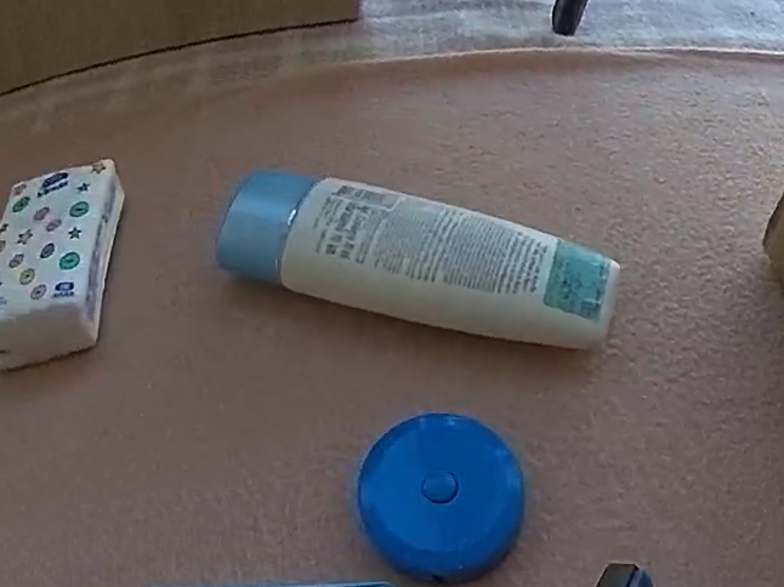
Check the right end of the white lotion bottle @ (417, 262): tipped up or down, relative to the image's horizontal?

down

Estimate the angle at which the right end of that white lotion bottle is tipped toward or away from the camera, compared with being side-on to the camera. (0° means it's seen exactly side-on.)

toward the camera by 13°

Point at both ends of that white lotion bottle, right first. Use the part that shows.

(613, 311) and (224, 214)

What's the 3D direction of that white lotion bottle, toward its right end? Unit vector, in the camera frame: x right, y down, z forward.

(0.94, 0.24, -0.23)

